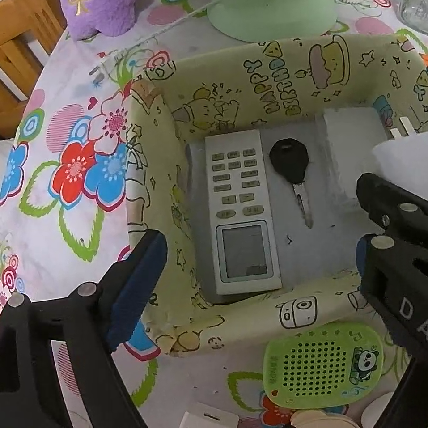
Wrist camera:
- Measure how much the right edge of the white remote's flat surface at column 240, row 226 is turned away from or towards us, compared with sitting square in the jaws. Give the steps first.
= Normal (right, down, forward): x=-0.19, y=-0.21, z=-0.96
Line between the fingertips: x=0.99, y=0.02, z=-0.15
Result: towards by 3°
